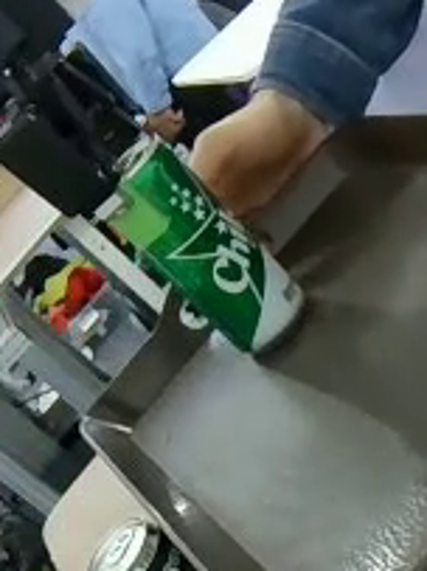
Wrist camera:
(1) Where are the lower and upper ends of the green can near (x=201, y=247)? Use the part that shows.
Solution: (x=282, y=334) and (x=119, y=159)
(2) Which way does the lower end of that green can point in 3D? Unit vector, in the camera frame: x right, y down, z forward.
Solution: x=0.62, y=0.65, z=0.44
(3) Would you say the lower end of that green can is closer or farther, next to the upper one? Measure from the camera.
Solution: Farther
